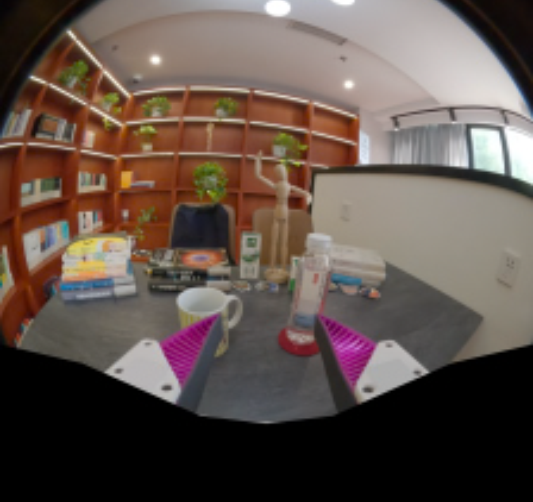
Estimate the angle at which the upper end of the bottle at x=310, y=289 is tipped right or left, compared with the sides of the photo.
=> 13 deg right
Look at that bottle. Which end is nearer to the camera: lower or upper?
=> upper
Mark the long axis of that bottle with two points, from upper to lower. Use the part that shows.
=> x=321, y=234 and x=296, y=343
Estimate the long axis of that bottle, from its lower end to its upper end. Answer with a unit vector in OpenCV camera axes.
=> [0.14, -0.96, -0.26]
